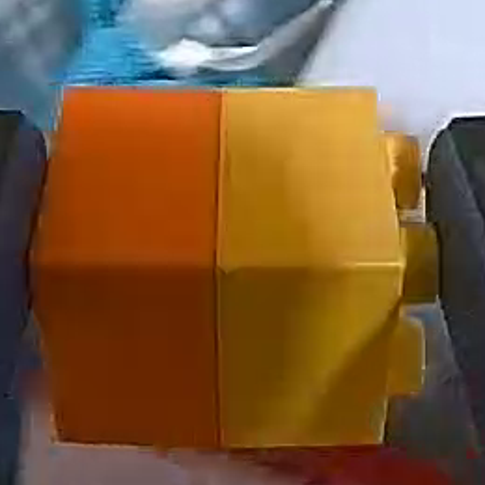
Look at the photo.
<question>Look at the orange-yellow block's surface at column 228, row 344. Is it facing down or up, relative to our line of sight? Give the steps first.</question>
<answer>Normal (right, down, forward): [0.00, 0.62, -0.78]
Result: Down</answer>
